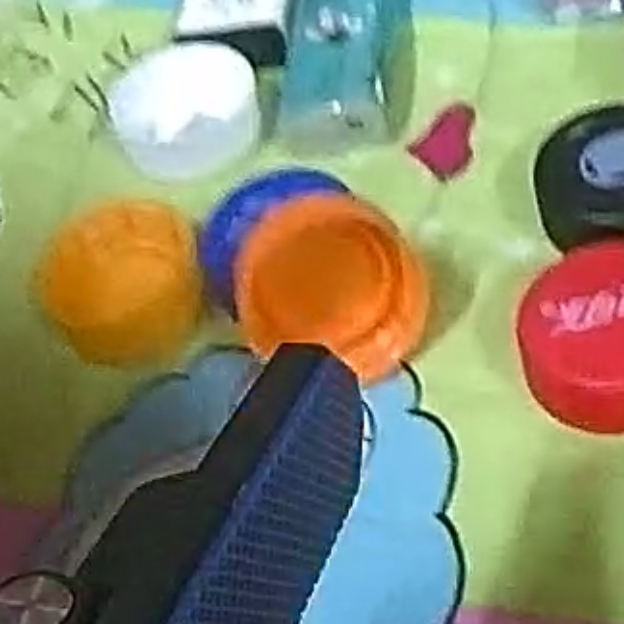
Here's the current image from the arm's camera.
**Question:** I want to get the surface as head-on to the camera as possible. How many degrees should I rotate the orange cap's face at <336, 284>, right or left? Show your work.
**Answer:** Normal (right, down, forward): (0.07, 0.10, -0.99)
Result: Turn it 5° left.

